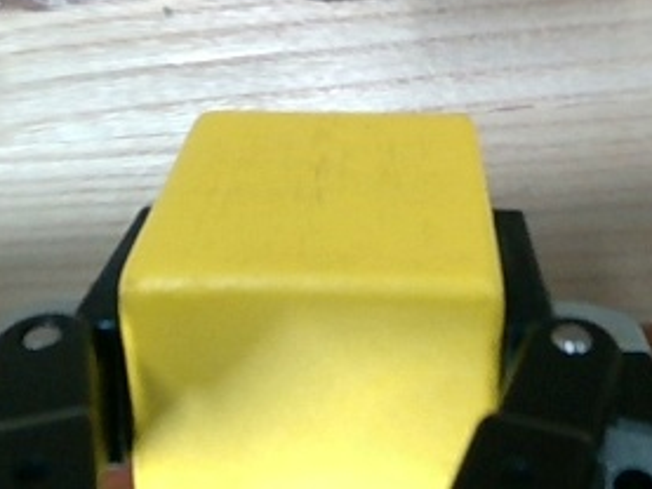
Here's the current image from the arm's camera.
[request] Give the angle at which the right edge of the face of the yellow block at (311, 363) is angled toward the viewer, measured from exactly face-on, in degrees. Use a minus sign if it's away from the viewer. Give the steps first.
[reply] Normal (right, down, forward): [-0.06, 0.59, -0.80]
Result: 5
